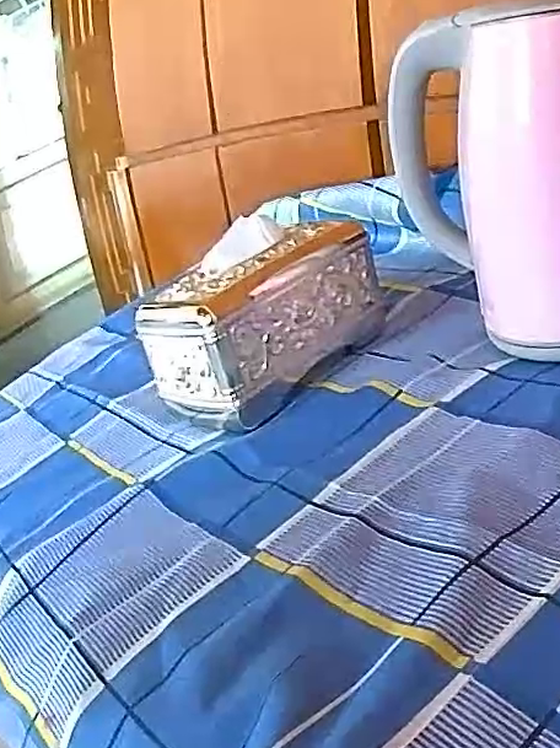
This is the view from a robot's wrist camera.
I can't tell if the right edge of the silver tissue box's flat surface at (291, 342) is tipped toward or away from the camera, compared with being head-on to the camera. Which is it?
Away.
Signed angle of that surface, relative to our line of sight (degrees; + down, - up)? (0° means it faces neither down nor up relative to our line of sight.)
3
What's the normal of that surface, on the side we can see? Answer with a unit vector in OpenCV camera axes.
[0.59, 0.06, -0.81]
